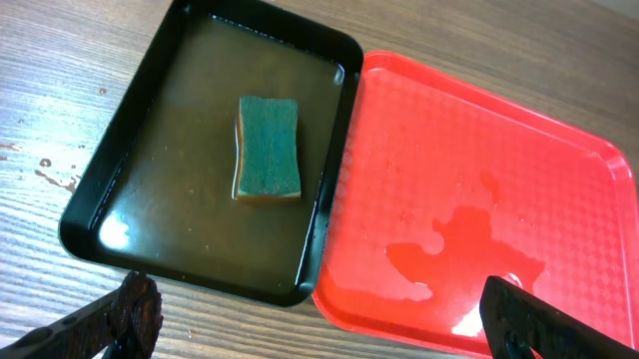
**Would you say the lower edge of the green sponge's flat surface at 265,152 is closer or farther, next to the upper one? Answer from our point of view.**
Closer

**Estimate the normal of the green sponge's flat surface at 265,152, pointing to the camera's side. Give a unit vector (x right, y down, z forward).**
x=0.25, y=-0.28, z=-0.93

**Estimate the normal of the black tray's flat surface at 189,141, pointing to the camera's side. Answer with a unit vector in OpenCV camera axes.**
x=0.27, y=-0.29, z=-0.92

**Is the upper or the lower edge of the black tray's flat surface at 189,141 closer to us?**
Lower

